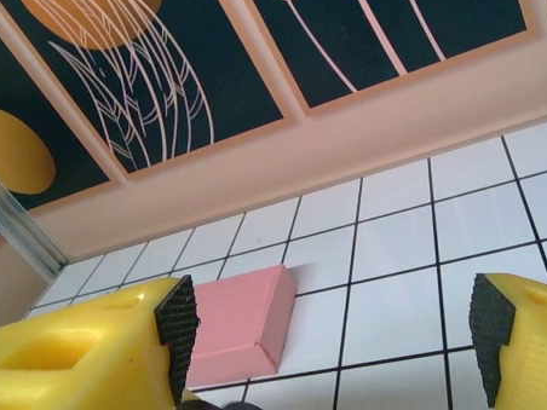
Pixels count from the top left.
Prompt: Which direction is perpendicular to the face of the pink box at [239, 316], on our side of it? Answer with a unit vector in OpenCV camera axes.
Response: (-0.48, -0.73, -0.50)

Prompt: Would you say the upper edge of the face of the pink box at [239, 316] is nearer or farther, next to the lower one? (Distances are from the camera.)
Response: Farther.

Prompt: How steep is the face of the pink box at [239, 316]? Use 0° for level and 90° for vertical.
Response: 1°.

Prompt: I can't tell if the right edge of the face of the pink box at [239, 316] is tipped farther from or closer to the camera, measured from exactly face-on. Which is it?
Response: Closer to the camera.

